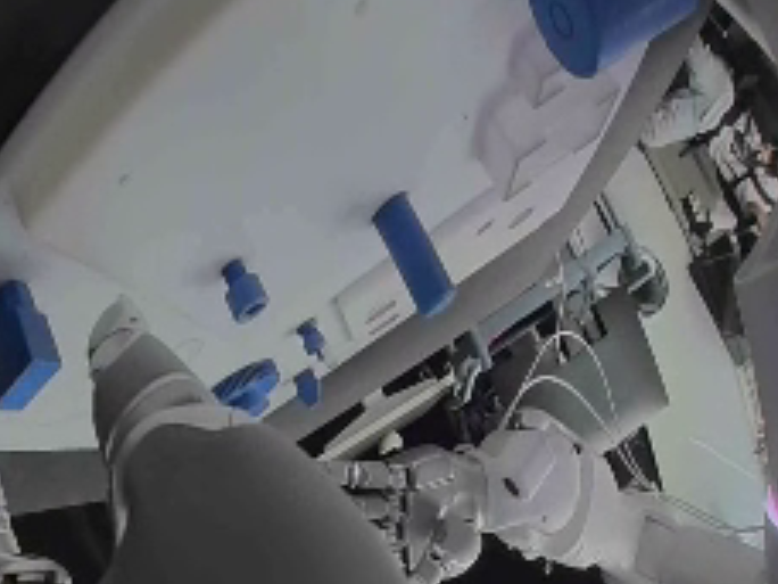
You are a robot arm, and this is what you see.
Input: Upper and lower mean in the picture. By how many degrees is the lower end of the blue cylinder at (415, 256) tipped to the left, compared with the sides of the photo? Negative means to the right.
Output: -27
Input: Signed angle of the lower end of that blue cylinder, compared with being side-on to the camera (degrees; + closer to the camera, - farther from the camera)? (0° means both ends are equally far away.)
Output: 15
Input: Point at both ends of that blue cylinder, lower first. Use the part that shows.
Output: (441, 311) and (386, 202)
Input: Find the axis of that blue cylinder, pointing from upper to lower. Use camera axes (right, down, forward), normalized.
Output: x=0.50, y=0.84, z=-0.23
